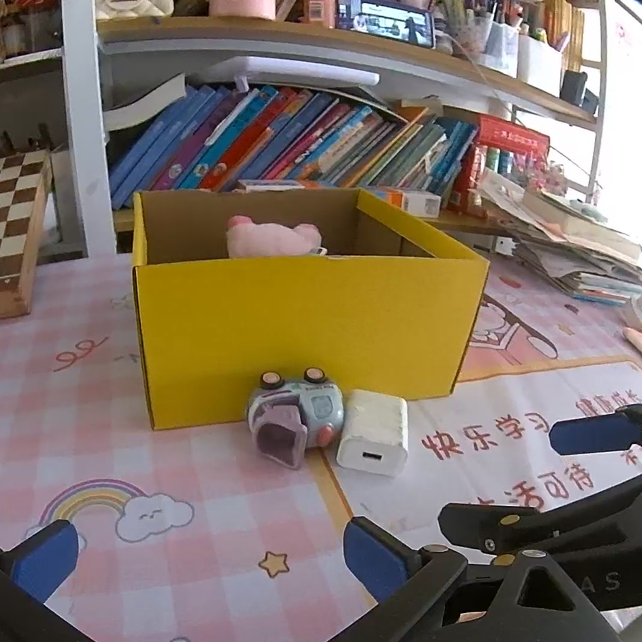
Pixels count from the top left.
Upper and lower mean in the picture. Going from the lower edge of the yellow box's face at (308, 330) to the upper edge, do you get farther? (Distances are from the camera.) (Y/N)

N

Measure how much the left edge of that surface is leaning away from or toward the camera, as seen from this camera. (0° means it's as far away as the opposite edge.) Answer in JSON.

{"direction": "toward", "degrees": 22}

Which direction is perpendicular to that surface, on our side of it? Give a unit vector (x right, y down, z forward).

x=0.35, y=0.48, z=-0.81

